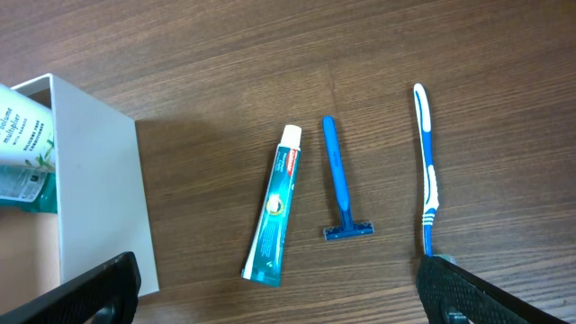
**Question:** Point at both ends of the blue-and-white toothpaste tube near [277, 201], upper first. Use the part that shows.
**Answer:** [294, 125] and [259, 282]

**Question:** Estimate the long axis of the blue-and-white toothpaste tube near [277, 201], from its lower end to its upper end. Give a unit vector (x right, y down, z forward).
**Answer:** [0.21, -0.97, 0.11]

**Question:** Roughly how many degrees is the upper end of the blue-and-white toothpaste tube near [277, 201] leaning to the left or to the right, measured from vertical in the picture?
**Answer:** To the right by 12°.

